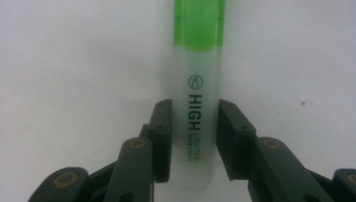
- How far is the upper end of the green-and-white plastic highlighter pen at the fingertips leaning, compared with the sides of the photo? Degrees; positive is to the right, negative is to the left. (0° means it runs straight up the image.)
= 2
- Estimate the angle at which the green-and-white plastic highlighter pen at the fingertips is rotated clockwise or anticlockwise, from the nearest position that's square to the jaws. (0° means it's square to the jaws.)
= 0°.
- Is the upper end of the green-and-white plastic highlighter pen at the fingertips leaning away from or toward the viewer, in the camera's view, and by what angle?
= 15° toward the viewer.
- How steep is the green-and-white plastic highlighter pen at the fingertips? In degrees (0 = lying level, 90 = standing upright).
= 0°.
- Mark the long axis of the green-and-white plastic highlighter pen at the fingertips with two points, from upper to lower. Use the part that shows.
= (200, 0) and (193, 190)
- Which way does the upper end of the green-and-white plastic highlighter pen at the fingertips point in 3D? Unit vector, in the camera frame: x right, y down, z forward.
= (0.01, -0.97, -0.23)
